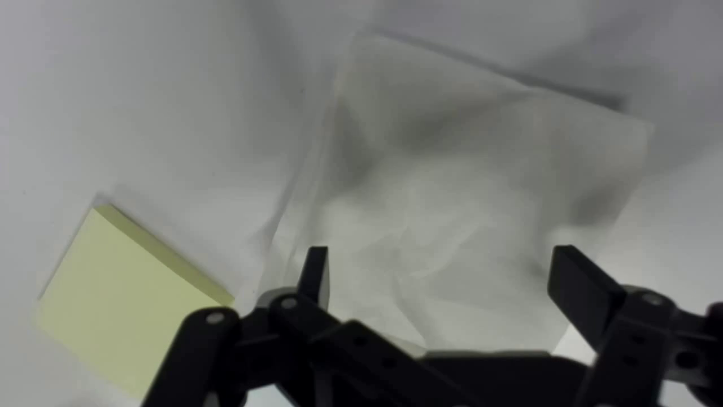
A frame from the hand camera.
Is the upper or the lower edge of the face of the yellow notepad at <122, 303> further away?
The lower edge
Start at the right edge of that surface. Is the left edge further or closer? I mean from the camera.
Further
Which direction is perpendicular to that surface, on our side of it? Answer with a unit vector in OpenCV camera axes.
x=-0.14, y=0.26, z=-0.96
